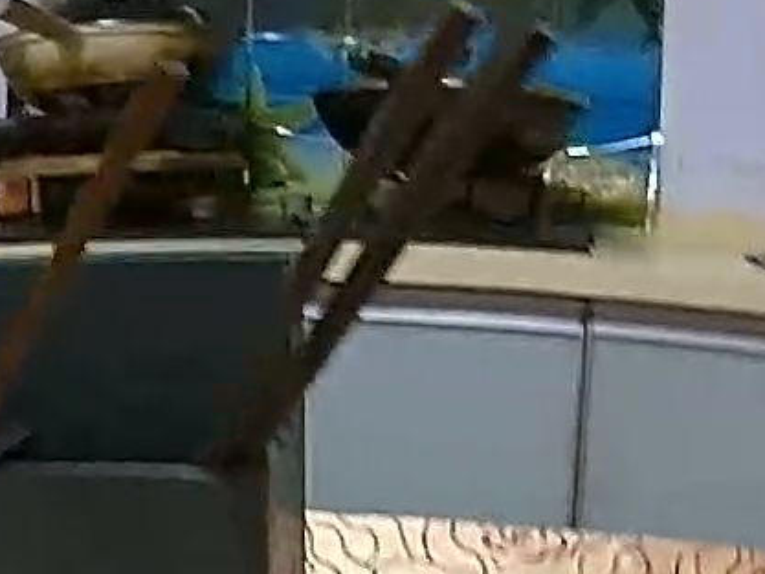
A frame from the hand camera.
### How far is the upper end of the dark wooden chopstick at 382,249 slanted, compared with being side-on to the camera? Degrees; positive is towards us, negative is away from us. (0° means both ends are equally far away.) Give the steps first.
Ends: upper 536,26; lower 230,478
Axis, lower to upper (right, down, forward): x=0.51, y=-0.75, z=-0.42
Result: 25

